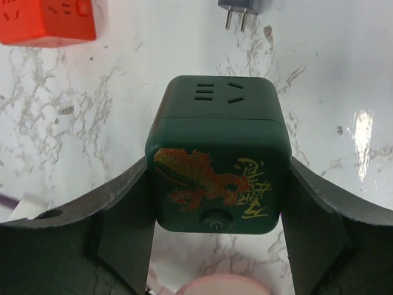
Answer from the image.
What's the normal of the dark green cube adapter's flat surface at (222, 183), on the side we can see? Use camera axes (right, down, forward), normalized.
(-0.12, 0.59, -0.80)

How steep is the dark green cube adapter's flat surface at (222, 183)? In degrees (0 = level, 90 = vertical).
26 degrees

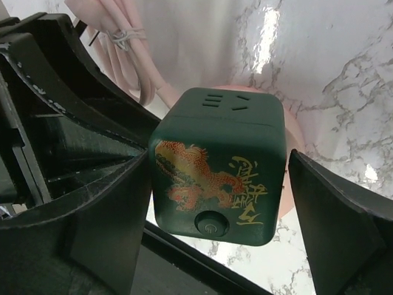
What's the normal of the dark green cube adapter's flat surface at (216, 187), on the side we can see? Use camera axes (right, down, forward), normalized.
(-0.21, 0.46, -0.86)

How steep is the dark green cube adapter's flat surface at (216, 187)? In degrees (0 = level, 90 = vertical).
21 degrees

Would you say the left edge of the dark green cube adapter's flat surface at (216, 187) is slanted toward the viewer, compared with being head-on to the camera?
No

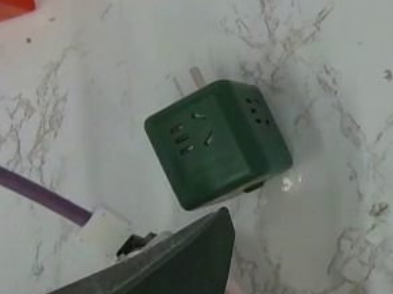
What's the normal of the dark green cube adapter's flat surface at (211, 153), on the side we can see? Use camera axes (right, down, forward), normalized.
(-0.44, 0.03, -0.90)

